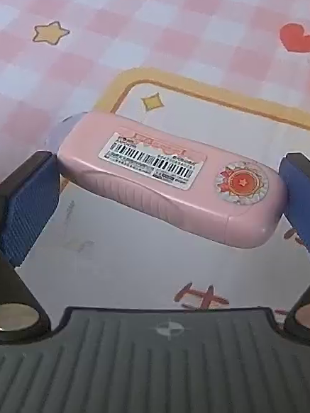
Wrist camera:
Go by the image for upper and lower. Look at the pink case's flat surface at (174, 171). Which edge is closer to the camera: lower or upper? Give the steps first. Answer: Normal (right, down, forward): [-0.08, -0.52, -0.85]
Result: lower
